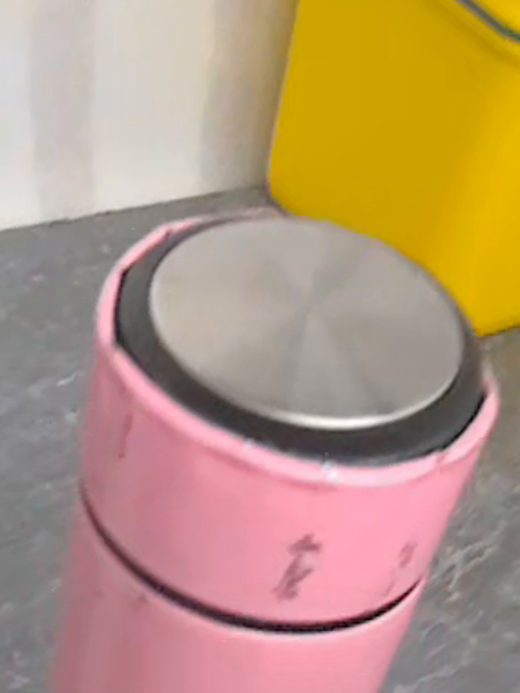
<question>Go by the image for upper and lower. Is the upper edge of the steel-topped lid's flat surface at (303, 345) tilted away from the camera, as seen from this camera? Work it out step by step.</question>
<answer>Normal (right, down, forward): x=0.15, y=-0.79, z=-0.59
Result: yep</answer>
